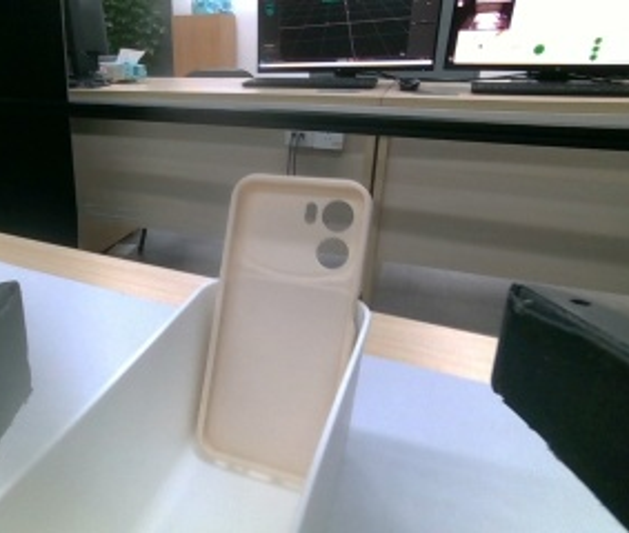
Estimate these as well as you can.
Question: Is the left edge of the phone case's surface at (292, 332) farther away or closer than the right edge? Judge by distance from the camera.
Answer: farther away

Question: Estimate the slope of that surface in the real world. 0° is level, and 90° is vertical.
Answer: 60°

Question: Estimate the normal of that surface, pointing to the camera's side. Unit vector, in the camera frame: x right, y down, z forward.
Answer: [-0.12, -0.04, -0.99]

